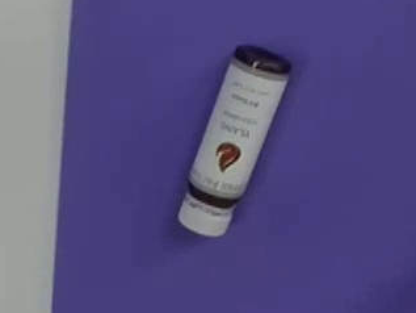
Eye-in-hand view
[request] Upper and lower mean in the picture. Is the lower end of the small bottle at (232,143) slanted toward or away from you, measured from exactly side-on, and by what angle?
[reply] away from me by 19 deg
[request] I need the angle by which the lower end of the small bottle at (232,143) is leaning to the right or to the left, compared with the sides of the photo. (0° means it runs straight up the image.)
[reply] to the left by 19 deg
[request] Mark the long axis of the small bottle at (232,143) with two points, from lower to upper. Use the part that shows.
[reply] (200,234) and (265,49)
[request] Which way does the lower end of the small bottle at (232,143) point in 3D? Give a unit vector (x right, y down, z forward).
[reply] x=-0.30, y=0.89, z=0.35
